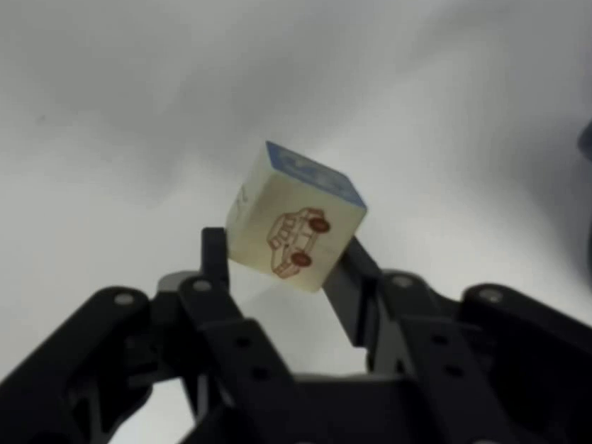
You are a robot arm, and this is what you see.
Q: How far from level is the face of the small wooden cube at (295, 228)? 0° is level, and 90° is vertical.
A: 4 degrees.
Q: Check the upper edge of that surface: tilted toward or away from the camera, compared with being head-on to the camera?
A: Toward.
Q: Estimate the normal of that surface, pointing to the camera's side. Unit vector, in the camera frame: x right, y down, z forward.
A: x=0.07, y=0.38, z=-0.92
